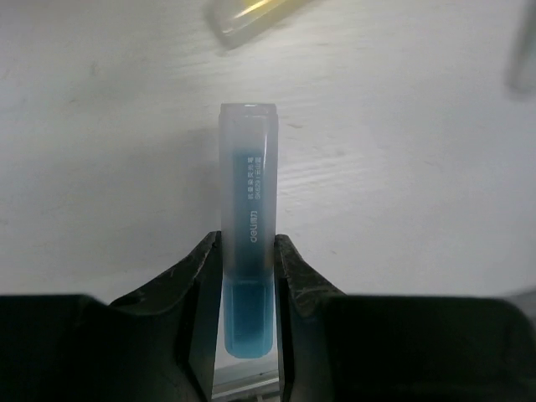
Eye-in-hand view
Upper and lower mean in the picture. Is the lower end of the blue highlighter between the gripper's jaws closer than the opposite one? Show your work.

Ends: lower (244, 358); upper (251, 103)
Axis, upper to lower (right, down, forward): (-0.04, 0.98, 0.19)
Result: No

